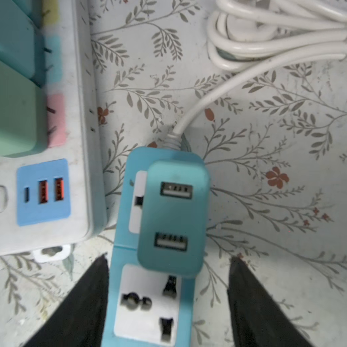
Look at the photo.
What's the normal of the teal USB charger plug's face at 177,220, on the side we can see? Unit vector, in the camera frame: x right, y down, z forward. (-0.05, -0.06, -1.00)
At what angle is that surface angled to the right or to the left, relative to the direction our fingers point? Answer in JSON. {"direction": "left", "degrees": 5}
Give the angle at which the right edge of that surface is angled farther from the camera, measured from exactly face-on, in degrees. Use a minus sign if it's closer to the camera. -2
